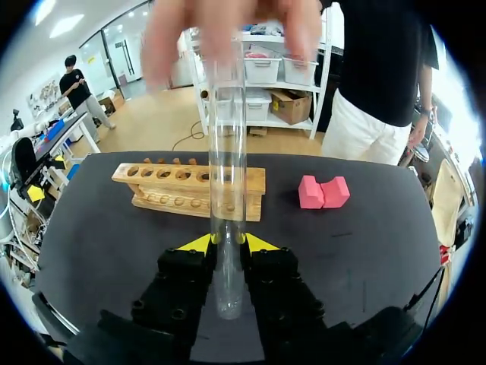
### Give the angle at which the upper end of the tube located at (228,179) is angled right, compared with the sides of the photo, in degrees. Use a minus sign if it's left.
-1

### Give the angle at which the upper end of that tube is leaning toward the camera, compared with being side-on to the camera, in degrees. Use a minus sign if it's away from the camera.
3

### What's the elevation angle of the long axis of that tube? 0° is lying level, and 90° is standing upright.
40 degrees

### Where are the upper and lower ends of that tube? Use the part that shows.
(228,39) and (231,319)

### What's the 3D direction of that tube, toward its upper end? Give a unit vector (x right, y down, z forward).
(-0.01, -1.00, -0.04)

